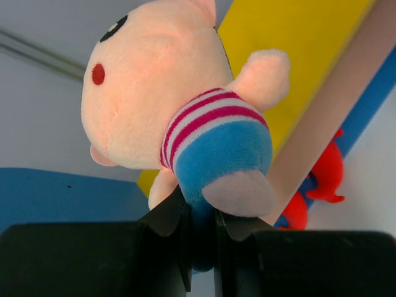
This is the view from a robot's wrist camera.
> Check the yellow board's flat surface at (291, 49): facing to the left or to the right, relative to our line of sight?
to the left
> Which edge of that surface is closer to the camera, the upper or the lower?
the lower edge
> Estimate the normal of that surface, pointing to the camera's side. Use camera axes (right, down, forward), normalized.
[-0.65, -0.21, -0.73]
